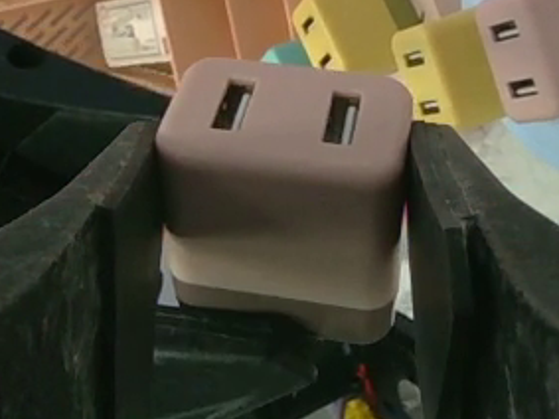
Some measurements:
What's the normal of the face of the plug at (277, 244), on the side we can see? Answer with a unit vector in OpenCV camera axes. (-0.18, 0.72, -0.67)
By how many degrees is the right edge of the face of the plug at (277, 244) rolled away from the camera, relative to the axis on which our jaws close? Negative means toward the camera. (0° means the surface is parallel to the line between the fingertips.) -8
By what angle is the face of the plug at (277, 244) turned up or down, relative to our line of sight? Down by 49 degrees.
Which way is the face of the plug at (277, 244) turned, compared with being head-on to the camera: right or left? Left.
